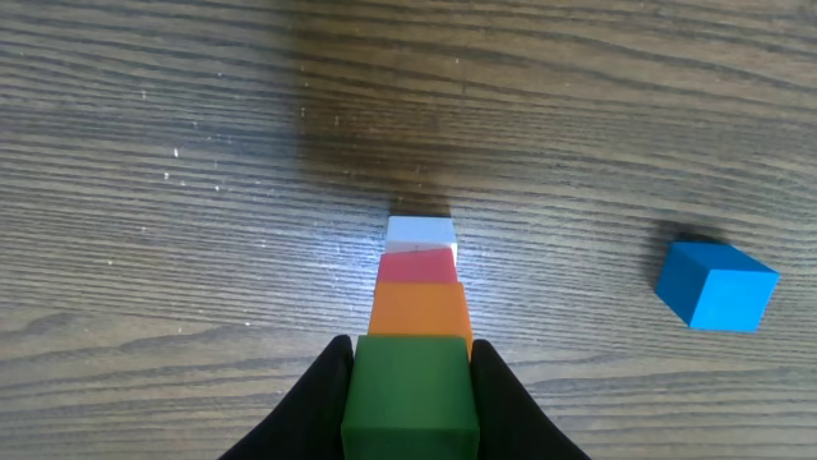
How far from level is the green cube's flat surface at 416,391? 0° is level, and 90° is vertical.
80°
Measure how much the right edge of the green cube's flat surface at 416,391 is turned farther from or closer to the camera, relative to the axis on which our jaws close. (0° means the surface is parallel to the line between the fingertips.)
closer to the camera by 2°
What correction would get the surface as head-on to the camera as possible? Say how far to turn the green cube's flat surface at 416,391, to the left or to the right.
0°
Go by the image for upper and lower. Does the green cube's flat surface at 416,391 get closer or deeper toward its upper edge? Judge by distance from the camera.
deeper
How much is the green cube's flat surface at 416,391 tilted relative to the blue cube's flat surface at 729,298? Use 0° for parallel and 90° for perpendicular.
79°
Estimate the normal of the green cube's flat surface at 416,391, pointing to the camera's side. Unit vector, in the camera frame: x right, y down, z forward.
x=-0.01, y=-0.86, z=-0.52
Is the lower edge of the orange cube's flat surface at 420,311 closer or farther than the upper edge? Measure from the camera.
closer
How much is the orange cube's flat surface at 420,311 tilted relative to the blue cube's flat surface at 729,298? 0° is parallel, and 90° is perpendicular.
82°
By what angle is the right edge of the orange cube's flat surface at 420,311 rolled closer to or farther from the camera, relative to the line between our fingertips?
closer to the camera by 2°
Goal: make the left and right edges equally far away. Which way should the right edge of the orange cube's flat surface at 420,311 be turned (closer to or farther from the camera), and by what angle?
turn it farther from the camera by 1°
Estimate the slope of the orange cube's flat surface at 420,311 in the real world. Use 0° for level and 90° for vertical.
83°
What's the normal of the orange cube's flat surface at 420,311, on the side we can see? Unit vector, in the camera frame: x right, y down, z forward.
x=-0.02, y=-0.88, z=-0.47
